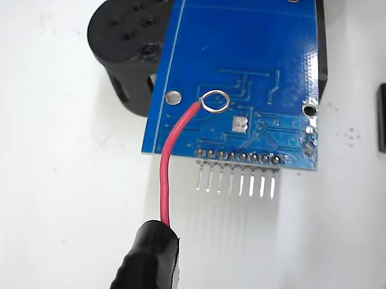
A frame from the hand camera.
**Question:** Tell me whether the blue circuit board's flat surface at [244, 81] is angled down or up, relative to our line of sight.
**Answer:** Up

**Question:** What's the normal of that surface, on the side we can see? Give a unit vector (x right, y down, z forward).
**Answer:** x=-0.08, y=-0.37, z=-0.93

